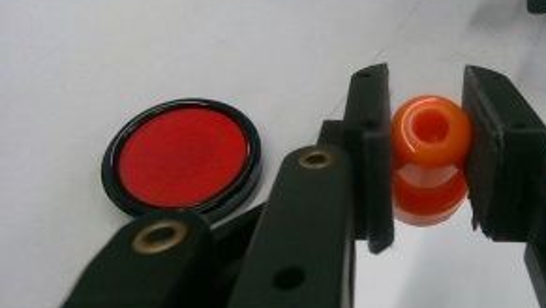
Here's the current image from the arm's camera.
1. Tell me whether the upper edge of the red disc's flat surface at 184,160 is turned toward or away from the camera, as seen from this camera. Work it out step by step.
Normal (right, down, forward): (-0.08, -0.54, -0.84)
Result: away
